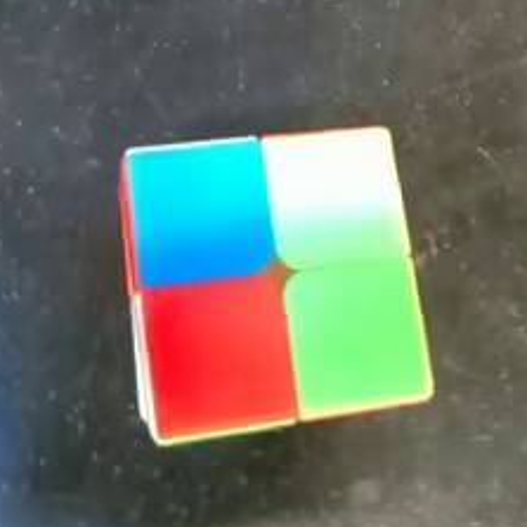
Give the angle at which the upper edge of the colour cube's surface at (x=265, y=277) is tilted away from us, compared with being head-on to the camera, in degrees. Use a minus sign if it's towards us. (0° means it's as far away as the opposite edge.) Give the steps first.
Normal (right, down, forward): [0.16, -0.11, -0.98]
Result: 5
